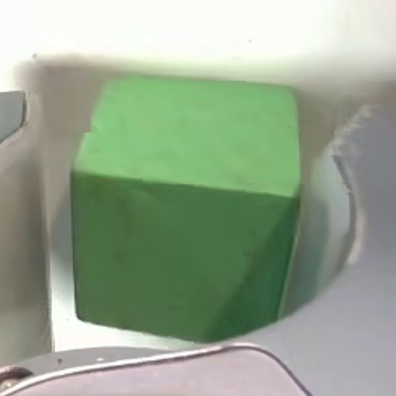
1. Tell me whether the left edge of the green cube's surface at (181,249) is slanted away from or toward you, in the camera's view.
Away from me.
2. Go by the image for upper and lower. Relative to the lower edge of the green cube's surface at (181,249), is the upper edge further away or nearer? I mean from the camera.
Nearer.
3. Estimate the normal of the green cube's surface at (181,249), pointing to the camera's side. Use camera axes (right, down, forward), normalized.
x=-0.09, y=0.48, z=-0.87
